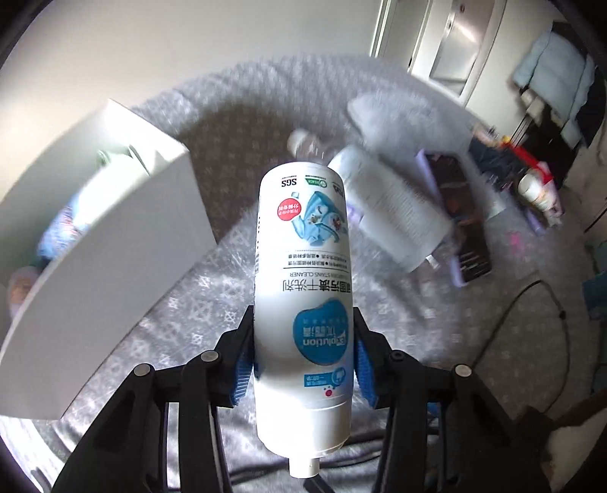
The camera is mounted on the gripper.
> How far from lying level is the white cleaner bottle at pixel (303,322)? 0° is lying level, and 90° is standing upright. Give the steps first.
Ends: upper (303,162); lower (302,477)
Axis, lower to upper (right, down, forward): x=0.00, y=-0.96, z=0.28
Up: x=0.12, y=-0.48, z=-0.87
Result: 12°
